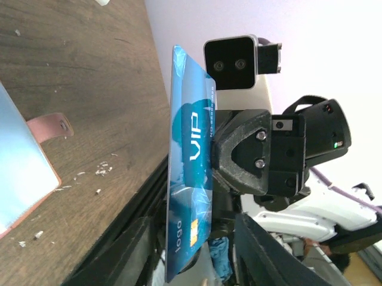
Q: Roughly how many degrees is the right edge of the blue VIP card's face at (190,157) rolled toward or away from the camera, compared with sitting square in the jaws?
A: 66° away from the camera.
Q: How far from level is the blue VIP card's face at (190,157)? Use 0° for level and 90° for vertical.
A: 16°.
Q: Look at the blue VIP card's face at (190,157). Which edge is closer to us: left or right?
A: The left edge.
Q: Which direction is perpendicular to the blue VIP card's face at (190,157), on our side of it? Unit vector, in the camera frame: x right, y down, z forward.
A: [0.91, 0.02, -0.42]
